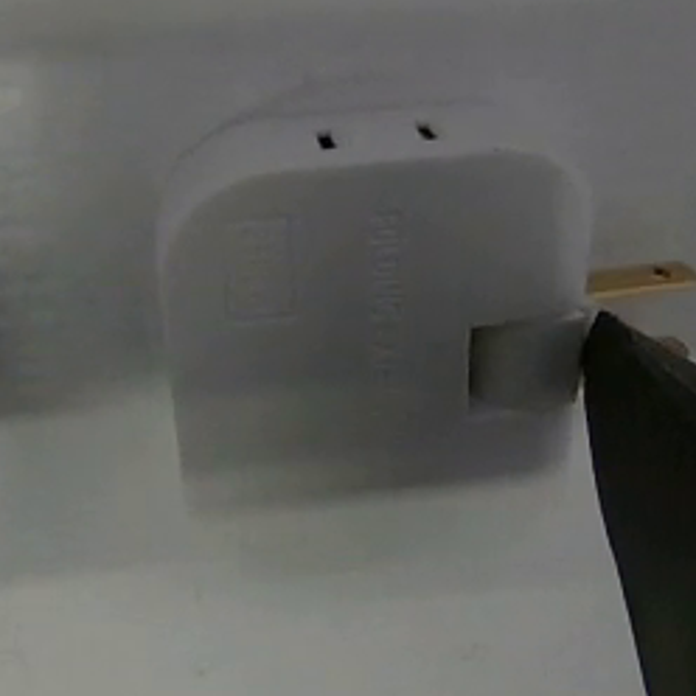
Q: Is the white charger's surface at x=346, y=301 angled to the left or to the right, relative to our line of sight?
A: To the right
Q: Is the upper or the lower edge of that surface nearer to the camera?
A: The upper edge
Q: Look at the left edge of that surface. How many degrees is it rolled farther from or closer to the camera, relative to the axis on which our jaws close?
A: 7° closer to the camera
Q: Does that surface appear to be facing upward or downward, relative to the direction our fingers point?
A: Upward
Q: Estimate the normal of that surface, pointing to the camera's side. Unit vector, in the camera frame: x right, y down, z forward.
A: x=0.15, y=0.52, z=-0.84
